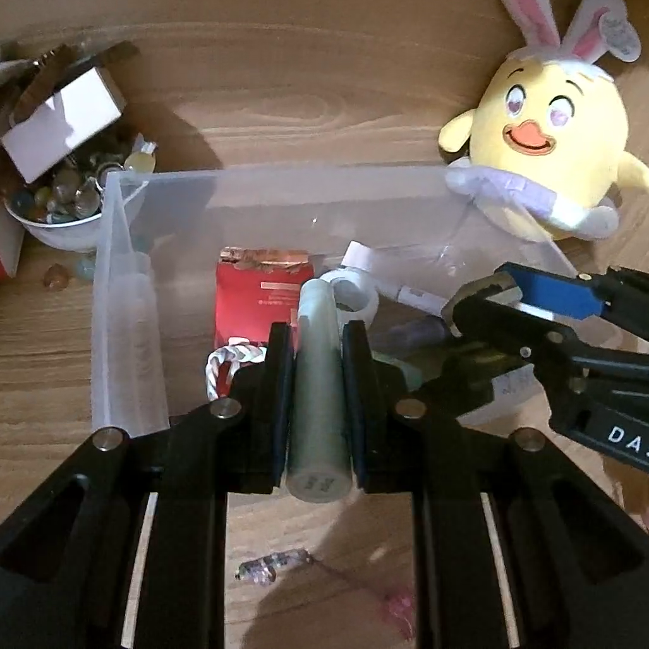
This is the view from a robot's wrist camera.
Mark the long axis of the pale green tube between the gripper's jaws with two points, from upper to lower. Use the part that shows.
(318,278) and (318,503)
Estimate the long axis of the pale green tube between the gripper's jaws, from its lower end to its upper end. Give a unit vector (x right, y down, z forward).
[-0.01, -0.58, 0.81]
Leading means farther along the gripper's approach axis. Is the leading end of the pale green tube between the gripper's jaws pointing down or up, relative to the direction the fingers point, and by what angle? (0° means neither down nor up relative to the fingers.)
up by 7 deg
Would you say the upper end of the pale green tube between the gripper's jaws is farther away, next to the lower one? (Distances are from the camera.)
yep
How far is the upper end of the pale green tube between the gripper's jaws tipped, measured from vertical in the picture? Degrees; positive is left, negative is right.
0
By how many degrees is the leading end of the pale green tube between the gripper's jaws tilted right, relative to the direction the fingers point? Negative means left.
1
